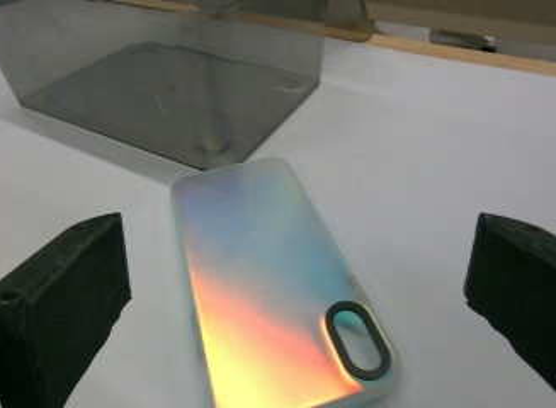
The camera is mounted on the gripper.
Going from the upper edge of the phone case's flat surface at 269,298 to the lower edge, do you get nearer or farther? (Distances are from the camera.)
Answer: Nearer.
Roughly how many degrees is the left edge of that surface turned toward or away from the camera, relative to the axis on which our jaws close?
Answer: Away by 2 deg.
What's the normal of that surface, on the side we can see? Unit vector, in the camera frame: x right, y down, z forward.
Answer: [-0.01, -0.73, -0.68]
